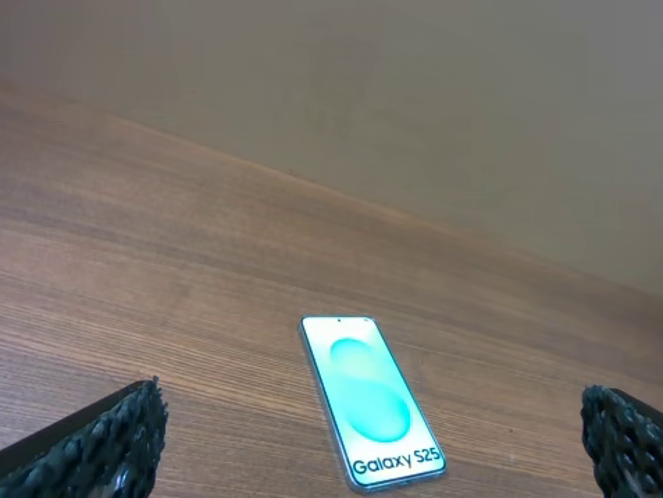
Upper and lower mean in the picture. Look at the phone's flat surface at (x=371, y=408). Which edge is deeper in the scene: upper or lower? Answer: The upper edge
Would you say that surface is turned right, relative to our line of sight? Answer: Yes
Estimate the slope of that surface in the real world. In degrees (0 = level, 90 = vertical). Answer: 2°
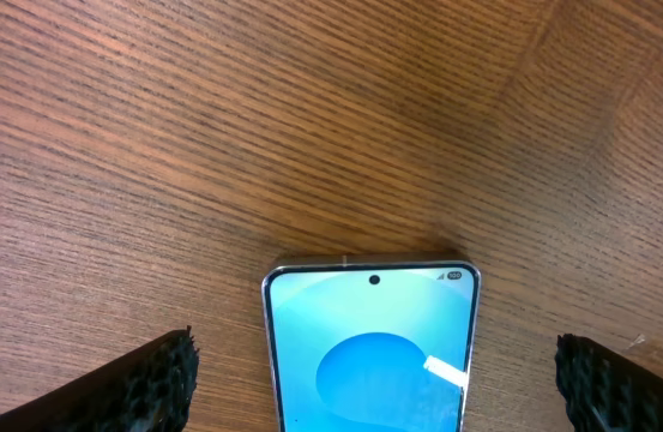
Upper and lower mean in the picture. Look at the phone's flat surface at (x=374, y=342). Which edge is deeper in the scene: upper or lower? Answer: The lower edge
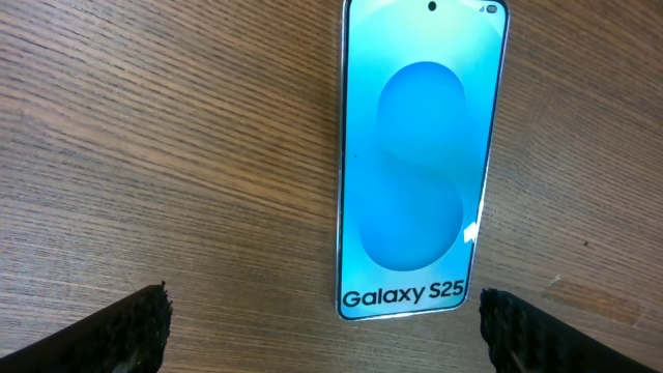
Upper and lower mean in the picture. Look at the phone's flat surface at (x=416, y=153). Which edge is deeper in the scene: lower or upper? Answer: The lower edge
